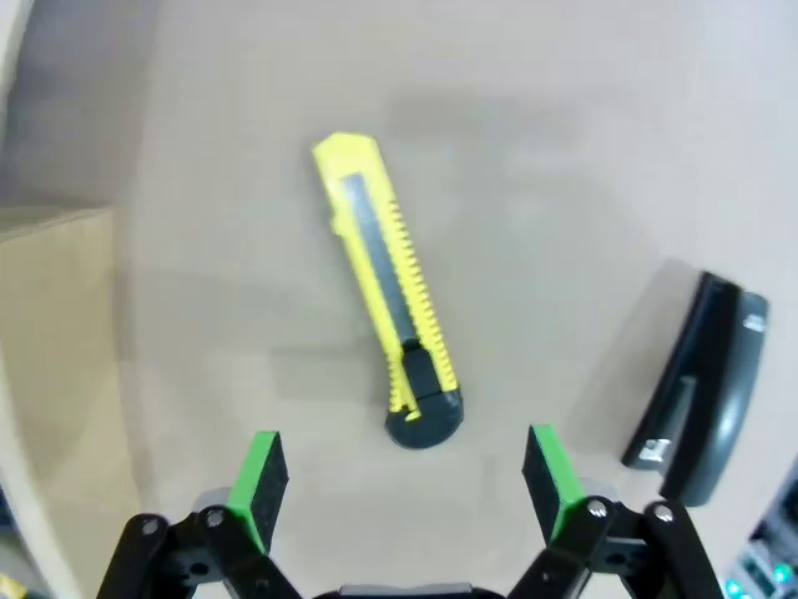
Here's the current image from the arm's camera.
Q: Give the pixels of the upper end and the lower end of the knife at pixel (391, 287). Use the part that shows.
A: (338, 131) and (444, 442)
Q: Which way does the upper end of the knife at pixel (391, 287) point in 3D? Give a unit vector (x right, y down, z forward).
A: (-0.31, -0.92, -0.23)
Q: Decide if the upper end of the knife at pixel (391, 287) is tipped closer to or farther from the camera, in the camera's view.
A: Closer to the camera.
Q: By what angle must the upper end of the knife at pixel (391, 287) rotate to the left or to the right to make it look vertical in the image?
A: Turn it to the right by 19 degrees.
